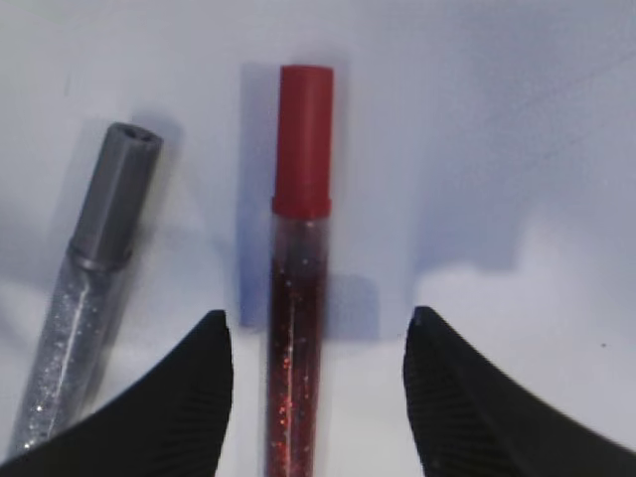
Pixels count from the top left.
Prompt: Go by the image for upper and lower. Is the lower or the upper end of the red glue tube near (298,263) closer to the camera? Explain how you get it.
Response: Ends: lower (288,476); upper (308,66)
Axis, upper to lower (right, down, forward): [-0.06, 0.93, 0.36]
Result: Upper.

